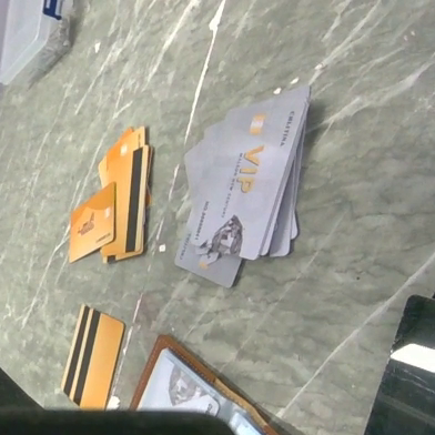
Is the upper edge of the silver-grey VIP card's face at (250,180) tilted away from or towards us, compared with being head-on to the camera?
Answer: away
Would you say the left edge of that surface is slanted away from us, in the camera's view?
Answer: yes
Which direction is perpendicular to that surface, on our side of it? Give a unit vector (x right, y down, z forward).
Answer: [-0.72, -0.20, -0.67]
